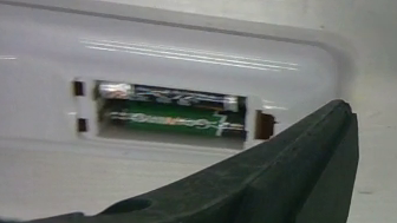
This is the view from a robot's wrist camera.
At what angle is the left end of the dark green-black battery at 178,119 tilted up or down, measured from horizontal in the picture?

Up by 5 degrees

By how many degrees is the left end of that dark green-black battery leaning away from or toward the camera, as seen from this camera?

Away from the camera by 19 degrees

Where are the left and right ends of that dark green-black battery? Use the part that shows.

100,112 and 248,126

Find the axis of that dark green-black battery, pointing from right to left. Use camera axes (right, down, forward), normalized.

[-0.95, -0.12, 0.29]

